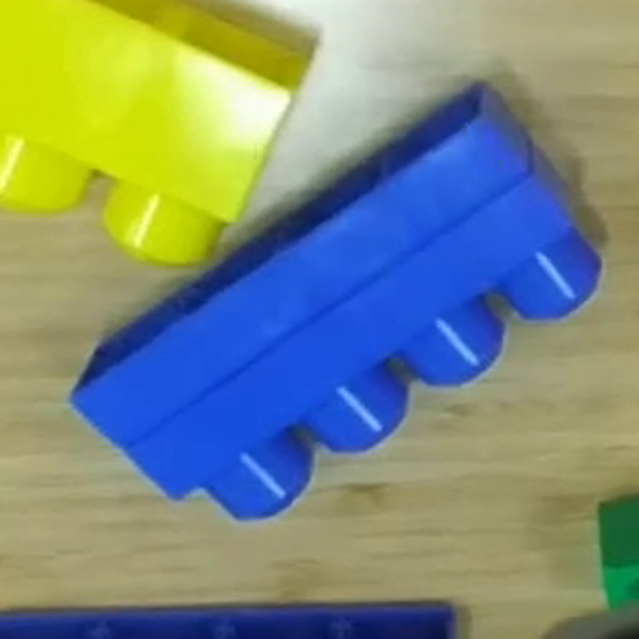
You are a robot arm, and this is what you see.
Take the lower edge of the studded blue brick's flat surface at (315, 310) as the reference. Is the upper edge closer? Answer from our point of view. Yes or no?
Yes

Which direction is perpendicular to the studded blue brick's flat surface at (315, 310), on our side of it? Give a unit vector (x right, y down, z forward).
x=-0.10, y=0.39, z=-0.92

